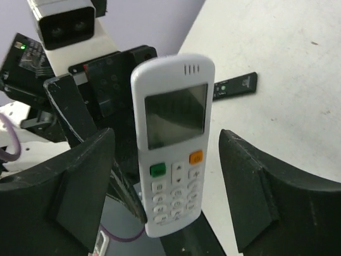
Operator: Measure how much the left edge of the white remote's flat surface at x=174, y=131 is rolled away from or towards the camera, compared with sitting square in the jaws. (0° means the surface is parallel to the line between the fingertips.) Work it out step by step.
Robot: Normal (right, down, forward): [0.36, 0.56, -0.75]
Line between the fingertips: [1.00, 0.00, 0.01]
Result: 21° towards
